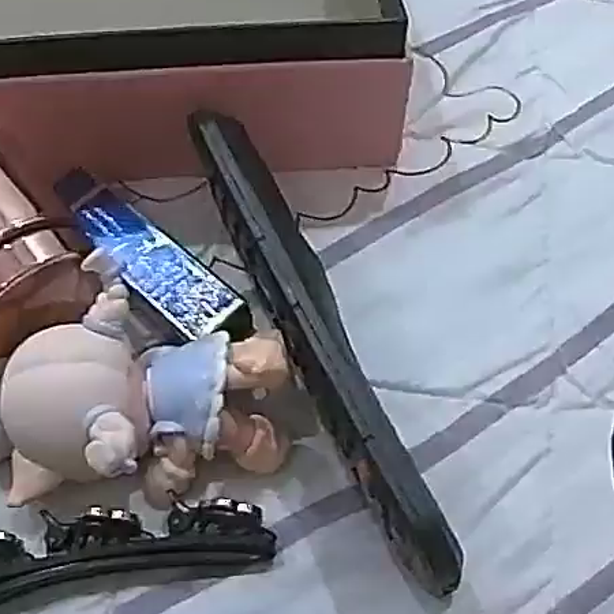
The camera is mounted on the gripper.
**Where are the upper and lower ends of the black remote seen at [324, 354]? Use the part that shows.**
[205, 107] and [444, 597]

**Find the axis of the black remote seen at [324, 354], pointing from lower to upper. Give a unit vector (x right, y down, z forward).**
[-0.39, -0.80, 0.47]

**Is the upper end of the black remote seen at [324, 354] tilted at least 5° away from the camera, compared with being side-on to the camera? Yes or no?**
yes

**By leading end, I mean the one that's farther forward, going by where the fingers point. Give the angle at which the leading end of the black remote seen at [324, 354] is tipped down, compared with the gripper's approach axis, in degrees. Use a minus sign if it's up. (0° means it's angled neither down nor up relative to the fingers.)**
-33

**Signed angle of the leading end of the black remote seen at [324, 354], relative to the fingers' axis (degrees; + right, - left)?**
-24

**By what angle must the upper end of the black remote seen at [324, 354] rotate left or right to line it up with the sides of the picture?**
turn it right by 26°

